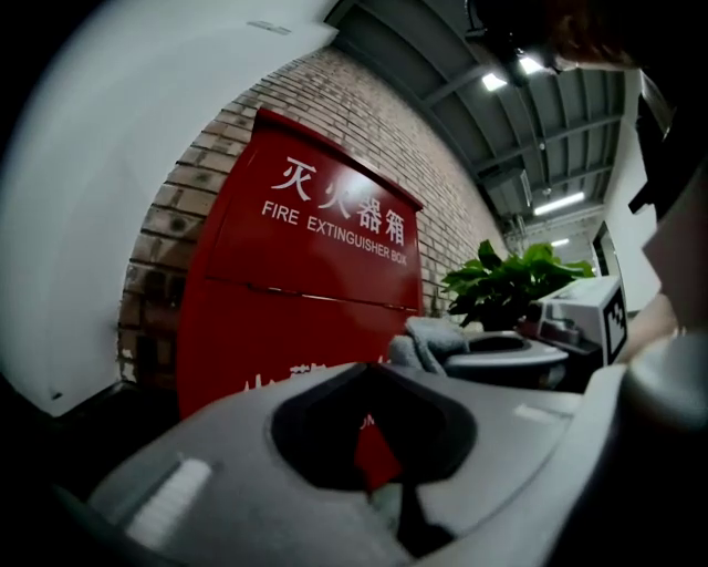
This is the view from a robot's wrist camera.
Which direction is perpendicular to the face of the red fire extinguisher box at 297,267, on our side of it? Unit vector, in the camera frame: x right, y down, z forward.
(0.57, -0.16, -0.81)
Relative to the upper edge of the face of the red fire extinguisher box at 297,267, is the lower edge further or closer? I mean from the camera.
closer
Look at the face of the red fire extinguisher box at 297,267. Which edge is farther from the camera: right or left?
the right edge
